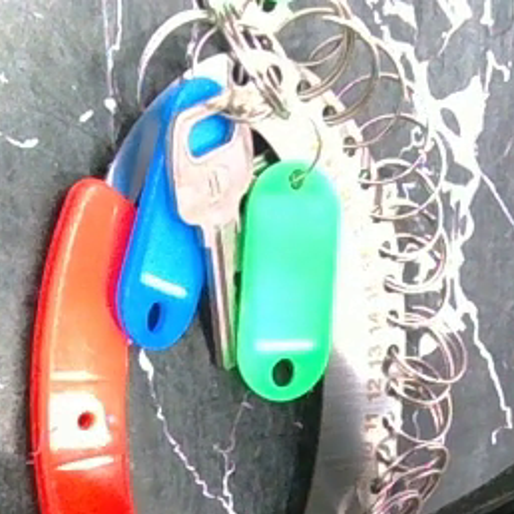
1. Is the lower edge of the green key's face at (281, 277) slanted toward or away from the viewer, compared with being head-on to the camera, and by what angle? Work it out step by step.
Normal (right, down, forward): (0.48, 0.06, -0.87)
Result: Away by 5°
